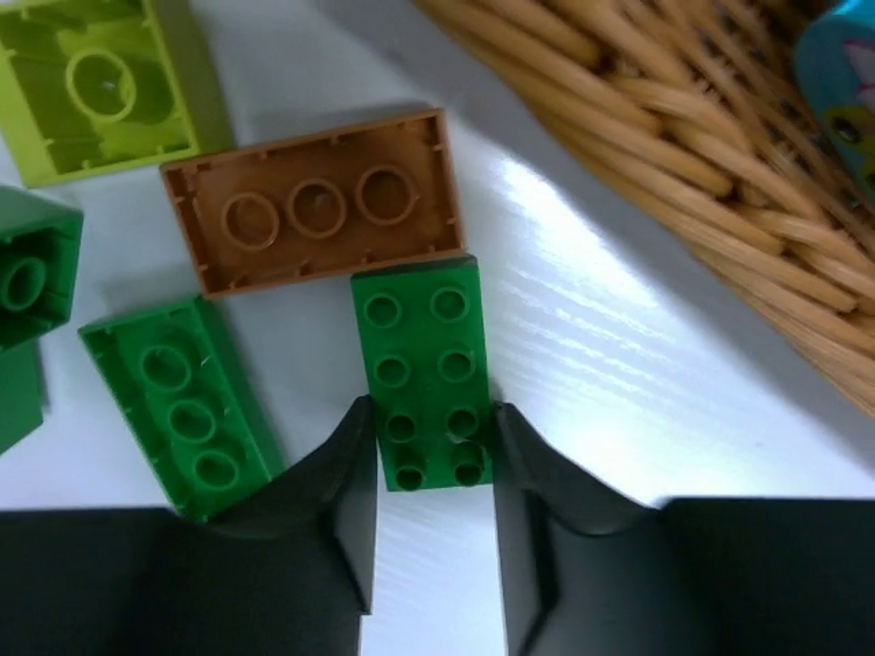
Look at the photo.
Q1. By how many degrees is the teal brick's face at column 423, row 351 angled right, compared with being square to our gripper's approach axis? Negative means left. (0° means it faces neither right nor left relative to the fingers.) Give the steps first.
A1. Normal (right, down, forward): x=-0.03, y=0.33, z=-0.94
Fingers: x=0.00, y=-0.75, z=0.67
Result: -1

